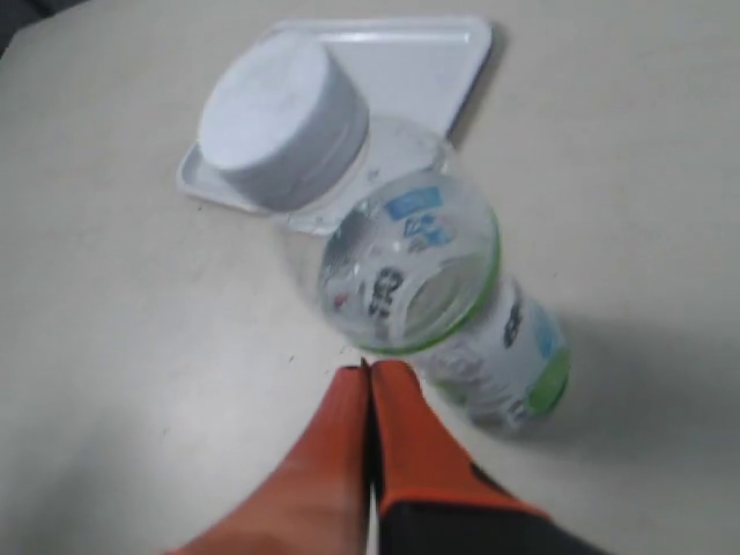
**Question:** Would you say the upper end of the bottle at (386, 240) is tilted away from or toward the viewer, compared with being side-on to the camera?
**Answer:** toward

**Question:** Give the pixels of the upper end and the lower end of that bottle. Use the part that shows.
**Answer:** (233, 63) and (540, 417)

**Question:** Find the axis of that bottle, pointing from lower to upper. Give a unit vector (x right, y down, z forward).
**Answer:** x=-0.50, y=-0.50, z=-0.71

